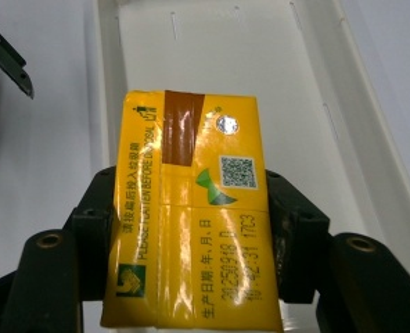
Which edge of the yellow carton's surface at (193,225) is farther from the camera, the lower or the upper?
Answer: The upper edge
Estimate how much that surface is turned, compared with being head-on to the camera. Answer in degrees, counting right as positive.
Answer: 7
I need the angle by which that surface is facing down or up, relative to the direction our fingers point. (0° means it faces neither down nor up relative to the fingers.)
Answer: 39 deg up
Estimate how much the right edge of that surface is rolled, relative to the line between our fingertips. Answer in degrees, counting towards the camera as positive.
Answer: 0
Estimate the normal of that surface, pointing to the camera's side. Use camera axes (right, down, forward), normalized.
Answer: x=0.15, y=-0.36, z=-0.92
